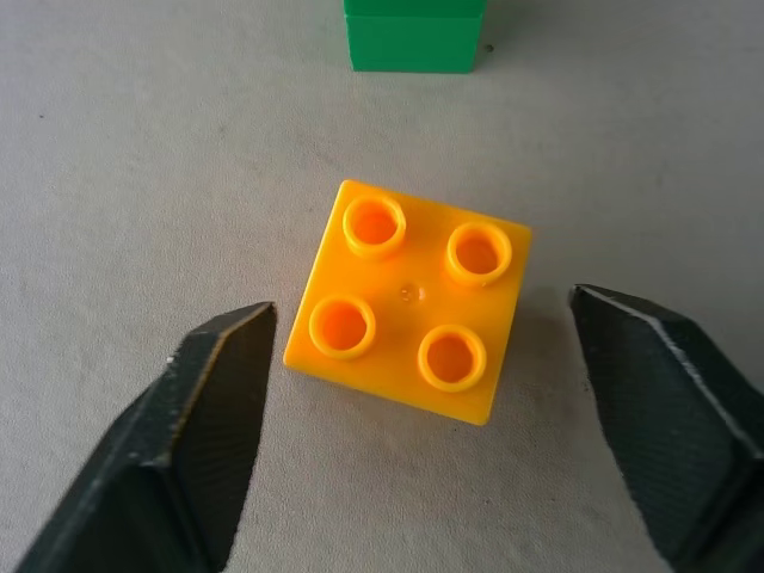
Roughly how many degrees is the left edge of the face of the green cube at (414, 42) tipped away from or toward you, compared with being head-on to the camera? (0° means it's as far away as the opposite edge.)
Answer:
2 deg away.
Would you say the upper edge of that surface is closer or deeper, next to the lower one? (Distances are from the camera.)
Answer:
Closer.
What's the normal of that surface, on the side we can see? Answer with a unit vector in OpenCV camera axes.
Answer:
x=-0.06, y=0.95, z=-0.29
